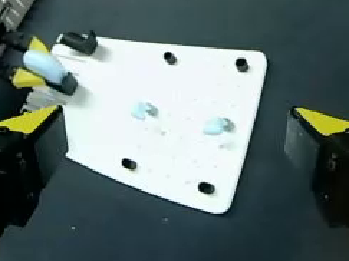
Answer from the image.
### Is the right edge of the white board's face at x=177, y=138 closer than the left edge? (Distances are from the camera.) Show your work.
Normal (right, down, forward): [-0.39, -0.29, -0.88]
Result: Yes.

